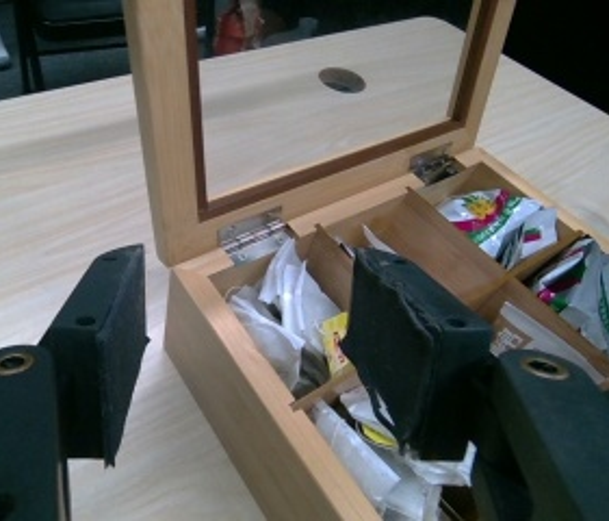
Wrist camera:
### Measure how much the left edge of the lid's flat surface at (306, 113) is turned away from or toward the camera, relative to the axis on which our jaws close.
30 degrees toward

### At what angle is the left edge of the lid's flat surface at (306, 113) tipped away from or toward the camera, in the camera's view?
41 degrees toward

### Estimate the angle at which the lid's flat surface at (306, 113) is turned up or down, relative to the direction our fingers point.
5 degrees down

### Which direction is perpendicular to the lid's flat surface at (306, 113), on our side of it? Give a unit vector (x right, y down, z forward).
[0.65, 0.33, -0.69]

